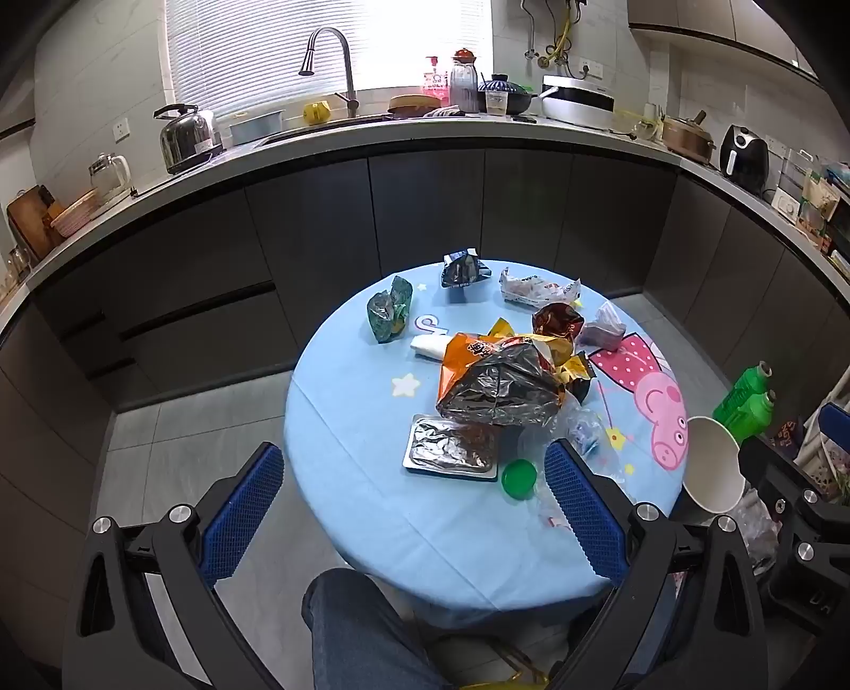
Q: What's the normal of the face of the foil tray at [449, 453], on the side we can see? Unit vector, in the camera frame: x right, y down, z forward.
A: (-0.06, -0.69, -0.73)
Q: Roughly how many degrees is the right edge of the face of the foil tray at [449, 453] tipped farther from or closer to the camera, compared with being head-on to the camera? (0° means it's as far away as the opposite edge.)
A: 0°
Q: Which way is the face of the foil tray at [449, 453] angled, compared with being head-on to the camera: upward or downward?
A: upward
